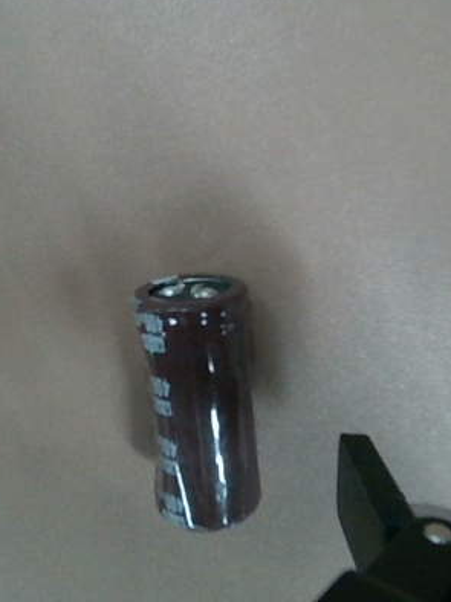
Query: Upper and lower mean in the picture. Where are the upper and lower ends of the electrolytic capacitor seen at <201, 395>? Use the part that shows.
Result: <187, 273> and <215, 530>
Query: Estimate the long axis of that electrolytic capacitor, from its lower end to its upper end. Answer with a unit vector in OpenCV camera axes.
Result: (-0.09, -0.96, -0.27)
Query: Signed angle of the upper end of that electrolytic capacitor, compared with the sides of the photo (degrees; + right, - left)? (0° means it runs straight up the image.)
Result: -6
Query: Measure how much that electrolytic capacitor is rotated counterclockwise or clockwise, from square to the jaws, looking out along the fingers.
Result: Counterclockwise by 5°
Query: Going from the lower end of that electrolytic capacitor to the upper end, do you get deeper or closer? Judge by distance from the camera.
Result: Closer
